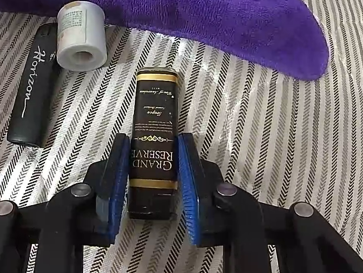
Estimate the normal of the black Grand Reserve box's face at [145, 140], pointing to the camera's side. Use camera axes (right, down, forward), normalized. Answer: x=0.08, y=-0.21, z=-0.97
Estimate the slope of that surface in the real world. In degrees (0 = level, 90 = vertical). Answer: 3°
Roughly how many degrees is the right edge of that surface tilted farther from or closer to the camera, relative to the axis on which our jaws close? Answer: Closer by 1°
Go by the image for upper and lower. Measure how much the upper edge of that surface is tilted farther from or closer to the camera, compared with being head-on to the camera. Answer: Farther by 11°
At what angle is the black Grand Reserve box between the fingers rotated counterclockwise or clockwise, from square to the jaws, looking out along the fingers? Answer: CW by 2°
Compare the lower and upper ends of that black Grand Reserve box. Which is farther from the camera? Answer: Upper
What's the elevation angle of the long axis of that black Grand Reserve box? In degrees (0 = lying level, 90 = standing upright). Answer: 4°
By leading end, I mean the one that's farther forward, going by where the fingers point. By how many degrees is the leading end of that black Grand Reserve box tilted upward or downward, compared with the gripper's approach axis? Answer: Up by 50°
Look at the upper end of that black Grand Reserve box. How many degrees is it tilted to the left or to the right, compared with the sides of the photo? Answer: Right by 2°
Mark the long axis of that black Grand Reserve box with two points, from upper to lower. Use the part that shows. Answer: [157, 67] and [152, 220]
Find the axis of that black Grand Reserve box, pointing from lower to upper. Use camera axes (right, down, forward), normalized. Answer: x=0.00, y=-0.98, z=0.20
